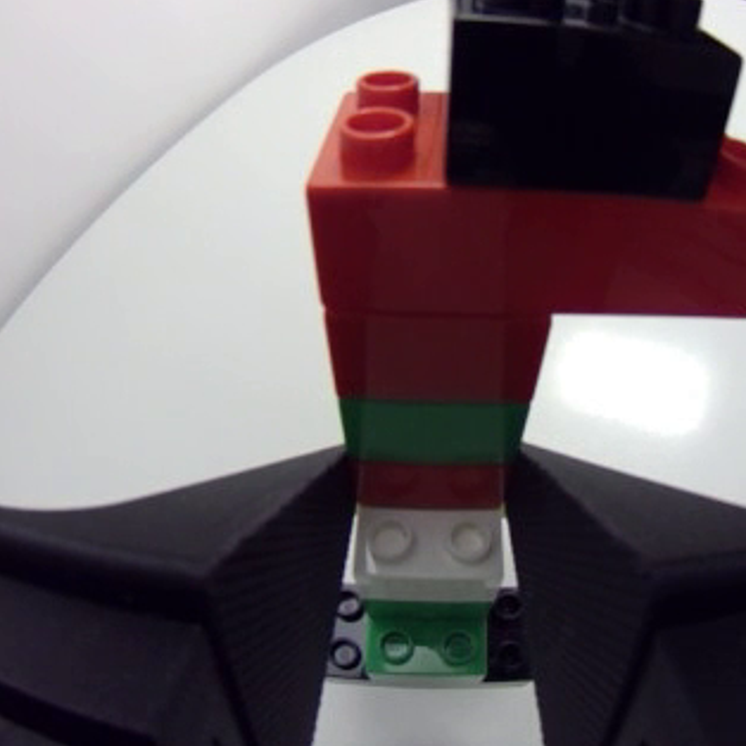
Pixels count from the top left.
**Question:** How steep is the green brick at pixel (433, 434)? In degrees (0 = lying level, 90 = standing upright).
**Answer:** 14 degrees

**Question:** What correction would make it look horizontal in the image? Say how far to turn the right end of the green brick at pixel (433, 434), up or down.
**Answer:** turn it 2 degrees up

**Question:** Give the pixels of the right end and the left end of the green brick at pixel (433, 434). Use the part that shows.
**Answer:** (528, 436) and (339, 429)

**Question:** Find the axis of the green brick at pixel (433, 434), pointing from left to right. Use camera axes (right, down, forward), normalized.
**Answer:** (1.00, 0.05, -0.08)

